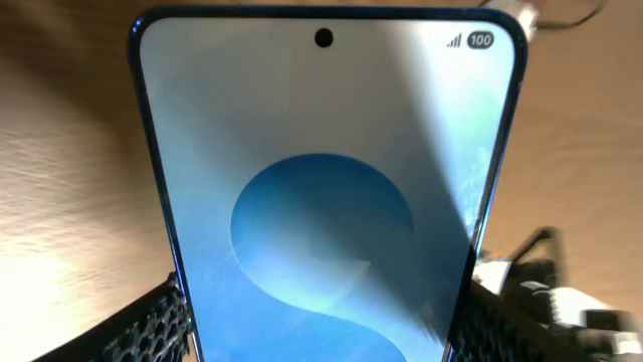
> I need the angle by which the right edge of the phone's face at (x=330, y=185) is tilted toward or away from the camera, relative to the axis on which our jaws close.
1 degree toward
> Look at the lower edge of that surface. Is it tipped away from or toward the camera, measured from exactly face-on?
away
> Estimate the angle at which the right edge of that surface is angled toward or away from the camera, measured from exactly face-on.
0 degrees
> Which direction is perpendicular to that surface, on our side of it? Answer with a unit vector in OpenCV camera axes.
x=-0.03, y=0.39, z=-0.92
